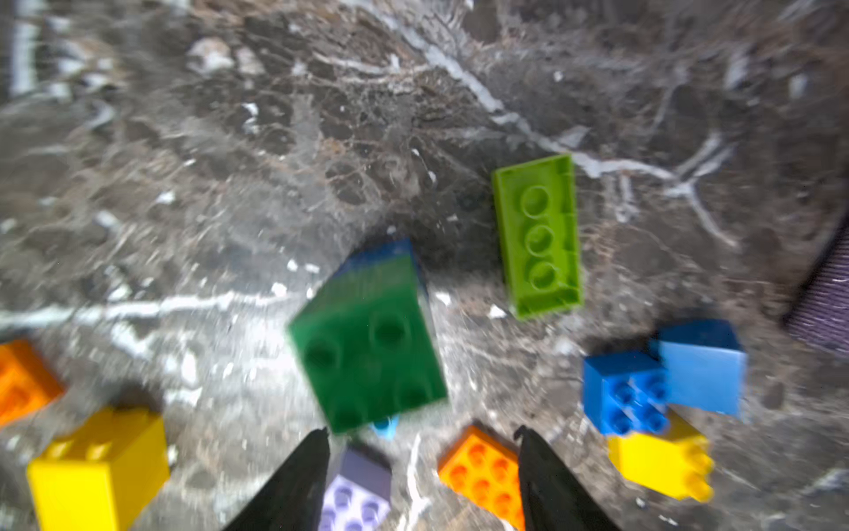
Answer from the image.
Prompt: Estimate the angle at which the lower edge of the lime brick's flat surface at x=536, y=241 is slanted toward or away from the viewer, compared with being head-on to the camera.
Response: 11° away from the viewer

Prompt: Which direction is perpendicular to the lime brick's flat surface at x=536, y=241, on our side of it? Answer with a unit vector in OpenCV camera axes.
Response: [-0.02, 0.26, -0.97]

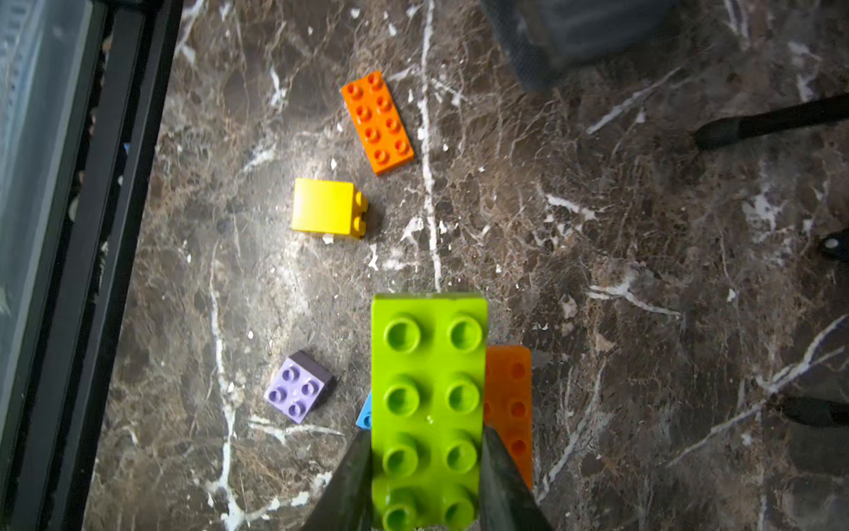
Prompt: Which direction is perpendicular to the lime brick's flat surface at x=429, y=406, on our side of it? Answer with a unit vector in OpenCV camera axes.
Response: [0.11, 0.04, -0.99]

